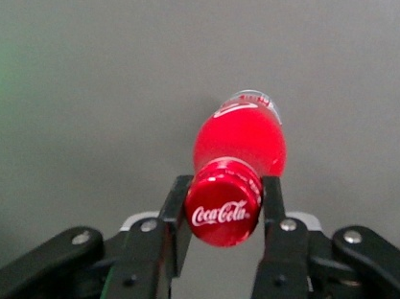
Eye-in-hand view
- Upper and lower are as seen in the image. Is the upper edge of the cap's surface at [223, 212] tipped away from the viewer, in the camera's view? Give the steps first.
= Normal (right, down, forward): [-0.13, 0.32, -0.94]
Result: No
